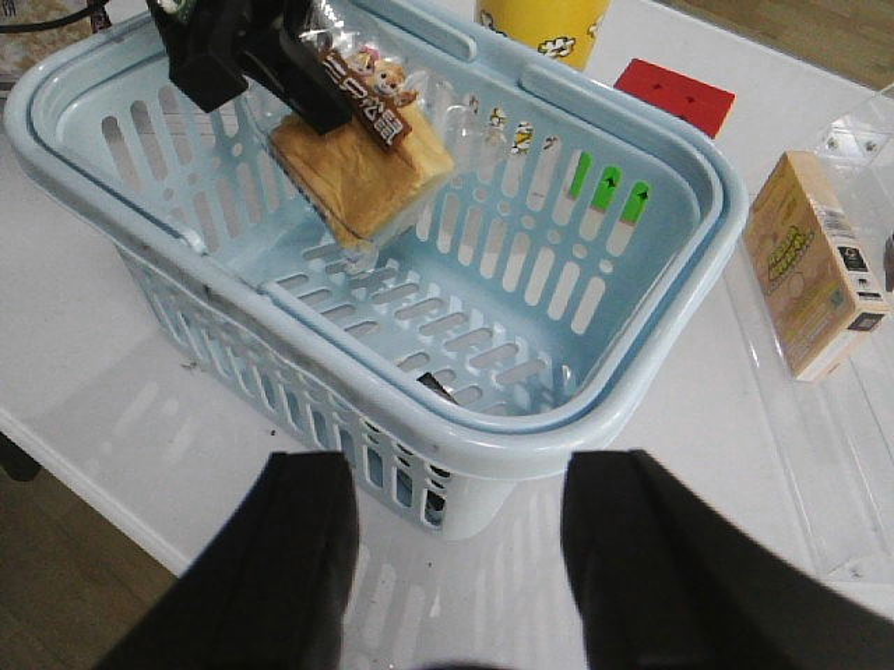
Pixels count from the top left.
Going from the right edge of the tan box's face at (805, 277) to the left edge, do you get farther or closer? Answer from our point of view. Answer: Farther
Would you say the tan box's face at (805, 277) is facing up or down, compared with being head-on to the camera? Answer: Up
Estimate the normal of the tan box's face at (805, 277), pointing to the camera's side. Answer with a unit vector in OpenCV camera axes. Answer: [-0.99, -0.07, -0.11]
